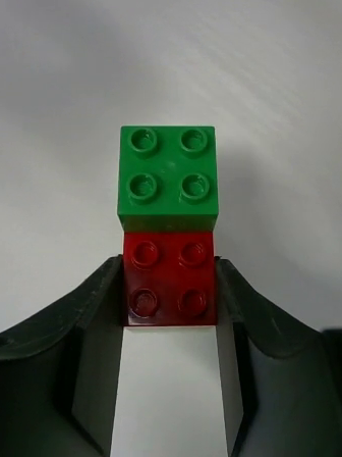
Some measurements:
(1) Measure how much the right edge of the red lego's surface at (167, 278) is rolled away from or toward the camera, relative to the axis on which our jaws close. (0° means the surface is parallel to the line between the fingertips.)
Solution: 1 degree away.
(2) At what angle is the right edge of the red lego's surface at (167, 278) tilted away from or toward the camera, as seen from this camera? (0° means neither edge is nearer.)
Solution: 2 degrees toward.
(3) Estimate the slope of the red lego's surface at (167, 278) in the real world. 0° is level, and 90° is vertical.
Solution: 21 degrees.
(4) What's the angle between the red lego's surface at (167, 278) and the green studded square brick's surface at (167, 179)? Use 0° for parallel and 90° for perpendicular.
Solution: 6 degrees.
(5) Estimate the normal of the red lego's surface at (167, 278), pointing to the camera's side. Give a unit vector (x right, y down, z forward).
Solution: [-0.03, -0.19, -0.98]
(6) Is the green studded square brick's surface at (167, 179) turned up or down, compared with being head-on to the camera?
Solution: Up.
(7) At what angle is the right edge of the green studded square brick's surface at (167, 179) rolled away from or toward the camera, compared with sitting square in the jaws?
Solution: 2 degrees away.
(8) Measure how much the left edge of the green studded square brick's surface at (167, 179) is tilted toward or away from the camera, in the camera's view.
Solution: 1 degree away.
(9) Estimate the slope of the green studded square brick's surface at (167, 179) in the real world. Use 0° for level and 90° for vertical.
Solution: 26 degrees.
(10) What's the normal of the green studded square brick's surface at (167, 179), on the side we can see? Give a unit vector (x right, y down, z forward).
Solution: [-0.01, -0.29, -0.96]
